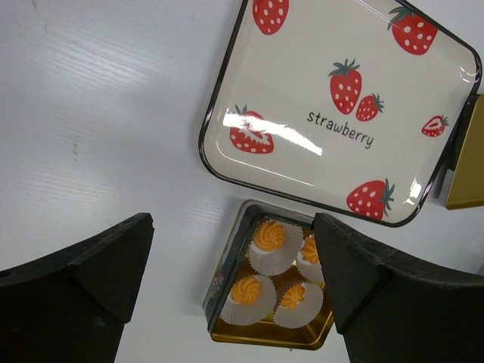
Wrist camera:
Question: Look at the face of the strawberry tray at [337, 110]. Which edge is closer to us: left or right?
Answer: the left edge

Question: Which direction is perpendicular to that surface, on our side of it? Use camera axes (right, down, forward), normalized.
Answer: [0.29, 0.27, -0.92]

